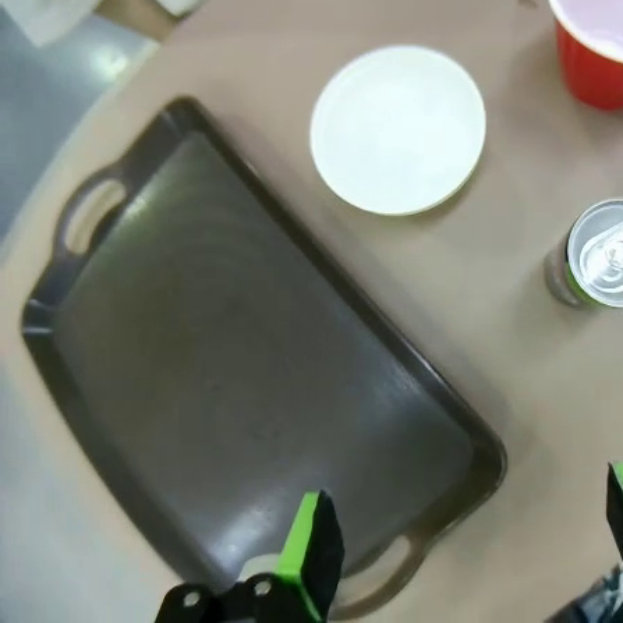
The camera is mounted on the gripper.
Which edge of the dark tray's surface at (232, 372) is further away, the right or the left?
left
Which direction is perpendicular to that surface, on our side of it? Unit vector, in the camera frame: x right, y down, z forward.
(-0.36, 0.00, -0.93)
